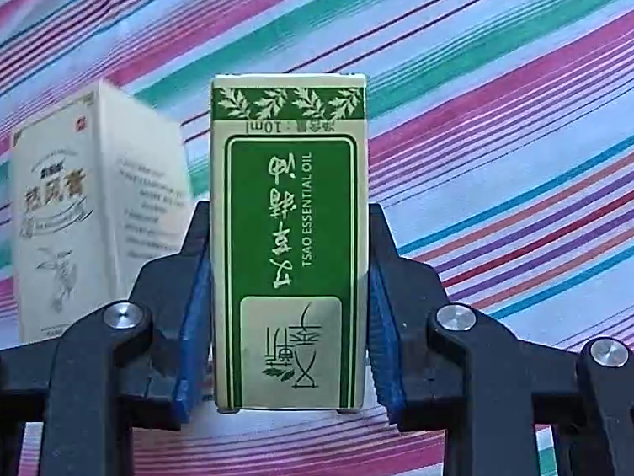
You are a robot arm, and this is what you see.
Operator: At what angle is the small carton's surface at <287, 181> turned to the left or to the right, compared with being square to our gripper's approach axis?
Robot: 0°
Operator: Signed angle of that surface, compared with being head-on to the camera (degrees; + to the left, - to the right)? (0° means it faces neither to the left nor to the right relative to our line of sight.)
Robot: 0
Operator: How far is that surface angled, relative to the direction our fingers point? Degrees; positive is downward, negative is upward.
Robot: -36
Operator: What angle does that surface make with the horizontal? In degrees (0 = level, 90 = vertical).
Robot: 24°
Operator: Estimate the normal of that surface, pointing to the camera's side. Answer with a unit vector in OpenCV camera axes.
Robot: x=0.06, y=-0.06, z=-1.00
